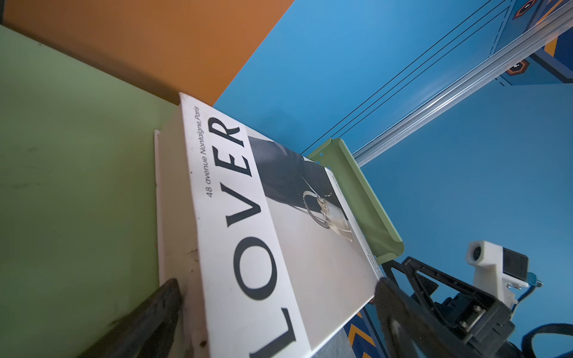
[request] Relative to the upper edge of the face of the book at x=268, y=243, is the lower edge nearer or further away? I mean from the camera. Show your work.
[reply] Normal (right, down, forward): [0.73, -0.52, -0.45]
Result: nearer
